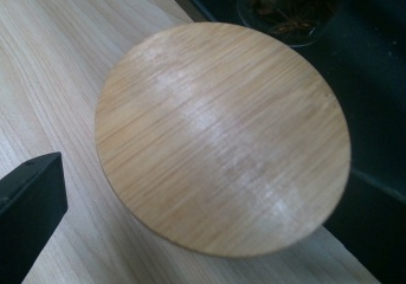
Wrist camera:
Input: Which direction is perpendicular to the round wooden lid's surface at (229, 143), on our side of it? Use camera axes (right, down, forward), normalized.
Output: [0.20, -0.37, -0.91]
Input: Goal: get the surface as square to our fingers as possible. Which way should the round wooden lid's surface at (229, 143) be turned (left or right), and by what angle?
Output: turn it left by 3 degrees
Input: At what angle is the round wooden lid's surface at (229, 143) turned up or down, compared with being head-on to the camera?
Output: up by 22 degrees
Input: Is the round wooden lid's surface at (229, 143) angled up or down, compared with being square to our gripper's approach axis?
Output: up
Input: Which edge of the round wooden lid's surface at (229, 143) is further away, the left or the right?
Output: right
